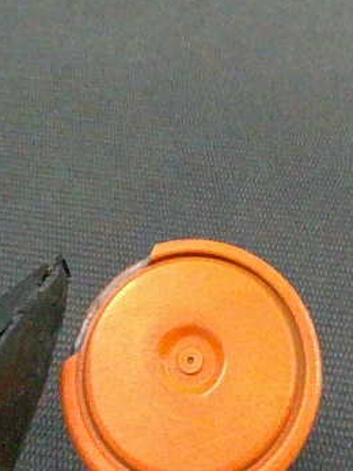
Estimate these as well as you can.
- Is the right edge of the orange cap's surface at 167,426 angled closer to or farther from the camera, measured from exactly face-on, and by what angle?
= Closer by 4°.
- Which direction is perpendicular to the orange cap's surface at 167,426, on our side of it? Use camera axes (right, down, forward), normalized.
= x=-0.06, y=-0.41, z=-0.91
